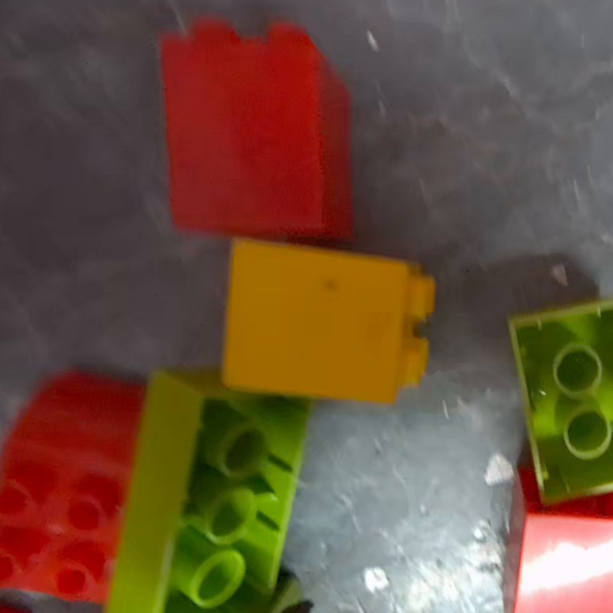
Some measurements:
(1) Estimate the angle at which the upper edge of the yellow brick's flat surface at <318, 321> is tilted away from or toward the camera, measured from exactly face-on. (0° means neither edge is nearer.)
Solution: toward the camera by 7°
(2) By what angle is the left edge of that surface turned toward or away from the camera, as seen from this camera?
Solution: away from the camera by 16°
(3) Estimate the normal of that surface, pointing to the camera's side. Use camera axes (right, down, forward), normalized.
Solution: (-0.29, 0.09, -0.95)
